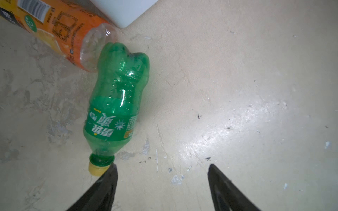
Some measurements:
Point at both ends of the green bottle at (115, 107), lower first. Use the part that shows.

(97, 176) and (131, 47)

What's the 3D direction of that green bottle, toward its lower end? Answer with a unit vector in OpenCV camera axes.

[-0.38, 0.88, 0.29]

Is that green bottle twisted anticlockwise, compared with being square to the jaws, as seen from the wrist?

No.

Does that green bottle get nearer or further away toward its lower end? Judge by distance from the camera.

Further away.

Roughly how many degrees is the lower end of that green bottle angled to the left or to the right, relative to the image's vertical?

To the left by 15°.

